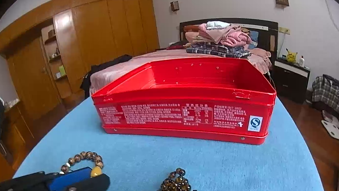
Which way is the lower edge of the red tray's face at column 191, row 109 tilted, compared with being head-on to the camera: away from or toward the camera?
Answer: Away.
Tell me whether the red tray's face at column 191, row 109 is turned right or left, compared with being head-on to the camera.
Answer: Left.
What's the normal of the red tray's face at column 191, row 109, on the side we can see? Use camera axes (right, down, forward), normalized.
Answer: [-0.30, 0.38, -0.88]
